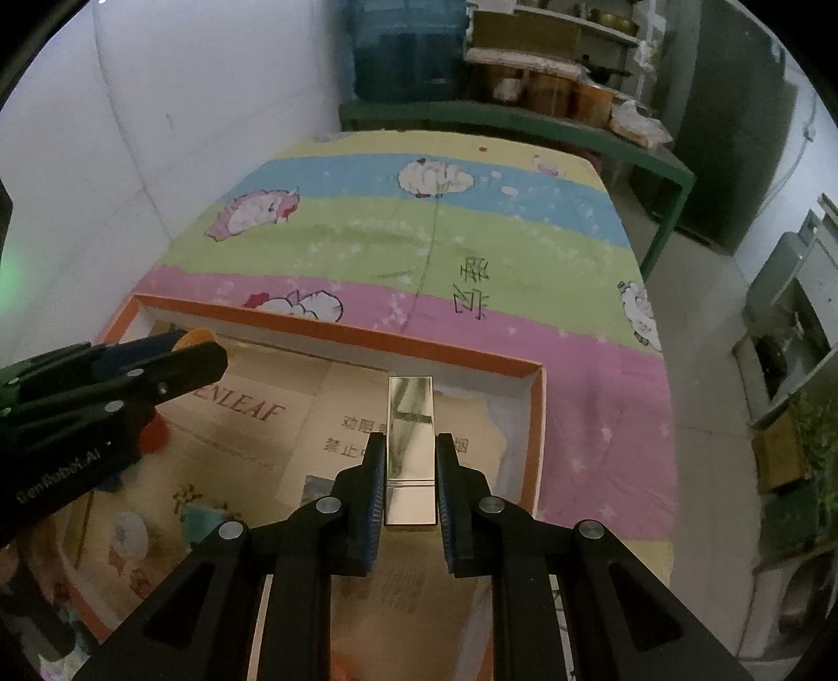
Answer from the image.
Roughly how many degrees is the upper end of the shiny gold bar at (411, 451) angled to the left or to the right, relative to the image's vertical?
left by 1 deg

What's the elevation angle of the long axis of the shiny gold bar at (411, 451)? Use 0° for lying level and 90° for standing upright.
3 deg

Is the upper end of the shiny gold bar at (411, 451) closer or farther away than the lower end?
farther away

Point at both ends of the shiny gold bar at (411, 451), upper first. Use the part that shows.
(410, 376) and (412, 526)

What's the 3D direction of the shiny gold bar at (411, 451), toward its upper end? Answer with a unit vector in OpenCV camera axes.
(-0.02, -0.83, 0.56)

